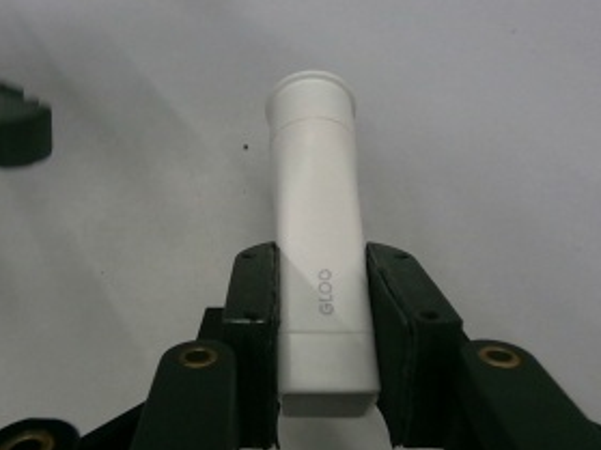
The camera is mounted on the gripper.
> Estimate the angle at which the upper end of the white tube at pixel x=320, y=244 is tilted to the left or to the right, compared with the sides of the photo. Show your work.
Ends: upper x=308, y=71; lower x=331, y=416
Result: 4 deg to the left.
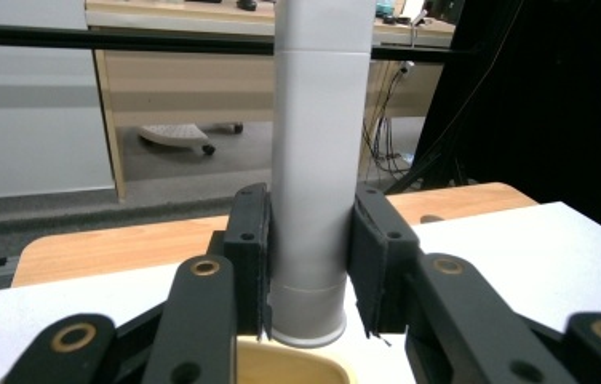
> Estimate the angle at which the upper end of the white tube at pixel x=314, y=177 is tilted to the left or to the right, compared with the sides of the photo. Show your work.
Ends: upper x=327, y=0; lower x=301, y=347
Result: 4 deg to the right.
